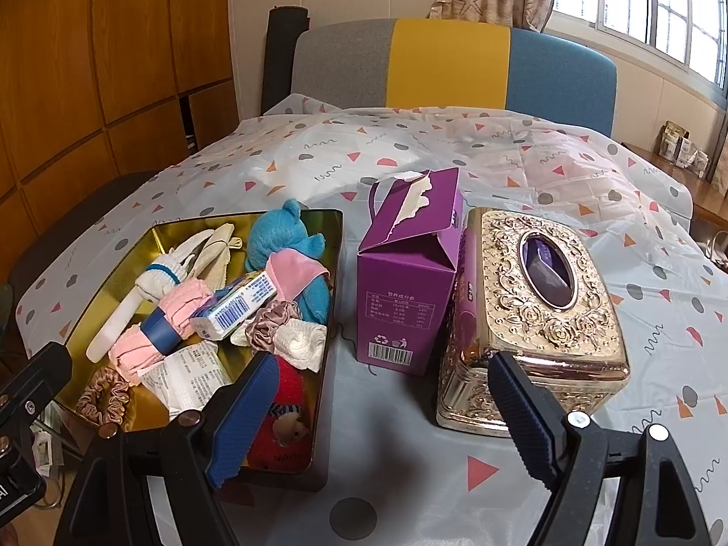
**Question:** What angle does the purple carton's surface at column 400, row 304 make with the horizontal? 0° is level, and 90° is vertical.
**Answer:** 90 degrees

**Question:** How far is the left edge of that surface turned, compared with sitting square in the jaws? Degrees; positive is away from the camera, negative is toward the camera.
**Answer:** 12

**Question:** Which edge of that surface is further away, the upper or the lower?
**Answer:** lower

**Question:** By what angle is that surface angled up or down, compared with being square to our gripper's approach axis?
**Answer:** down by 24 degrees

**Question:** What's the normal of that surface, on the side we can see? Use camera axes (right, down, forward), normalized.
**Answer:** x=-0.25, y=0.63, z=-0.73

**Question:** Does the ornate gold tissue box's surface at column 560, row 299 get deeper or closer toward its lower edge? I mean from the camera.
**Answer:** closer

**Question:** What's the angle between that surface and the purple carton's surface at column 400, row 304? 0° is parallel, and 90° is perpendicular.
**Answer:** 88 degrees

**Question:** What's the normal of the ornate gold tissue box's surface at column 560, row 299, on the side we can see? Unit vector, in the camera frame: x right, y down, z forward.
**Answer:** x=-0.01, y=-0.74, z=-0.68

